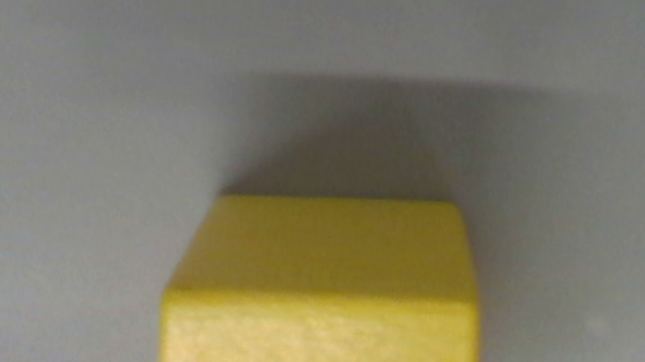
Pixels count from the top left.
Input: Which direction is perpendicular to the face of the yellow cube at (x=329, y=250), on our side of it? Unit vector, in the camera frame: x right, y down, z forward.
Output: (0.03, -0.96, -0.29)
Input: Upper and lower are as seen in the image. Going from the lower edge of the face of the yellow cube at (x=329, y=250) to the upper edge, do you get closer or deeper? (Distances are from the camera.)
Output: deeper
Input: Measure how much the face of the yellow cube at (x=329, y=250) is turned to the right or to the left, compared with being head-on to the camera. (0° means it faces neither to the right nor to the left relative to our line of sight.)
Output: right by 5°
